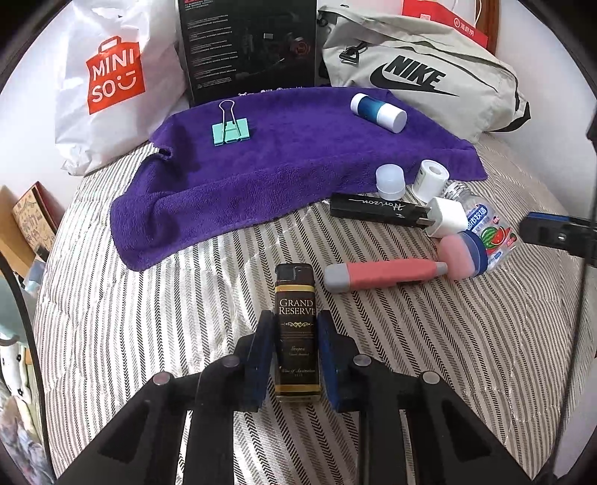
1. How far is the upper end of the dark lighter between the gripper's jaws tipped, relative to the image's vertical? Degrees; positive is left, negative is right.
4
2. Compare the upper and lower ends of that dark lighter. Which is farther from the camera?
the upper end
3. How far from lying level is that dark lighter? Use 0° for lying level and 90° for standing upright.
1°
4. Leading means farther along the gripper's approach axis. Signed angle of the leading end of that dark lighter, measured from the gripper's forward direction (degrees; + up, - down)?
42
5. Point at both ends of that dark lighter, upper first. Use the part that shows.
x=291, y=263 and x=300, y=400
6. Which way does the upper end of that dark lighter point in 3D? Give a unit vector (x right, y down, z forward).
(-0.07, -0.80, 0.59)
